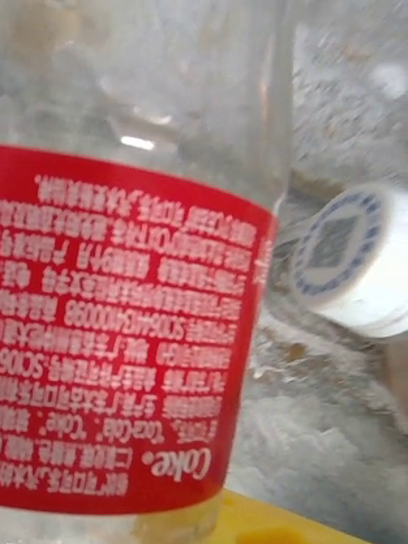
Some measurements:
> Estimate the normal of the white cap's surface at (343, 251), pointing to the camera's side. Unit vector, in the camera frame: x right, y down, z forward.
[-0.86, -0.33, -0.38]
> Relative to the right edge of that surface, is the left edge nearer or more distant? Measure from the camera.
More distant
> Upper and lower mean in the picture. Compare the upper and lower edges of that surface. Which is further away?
The upper edge
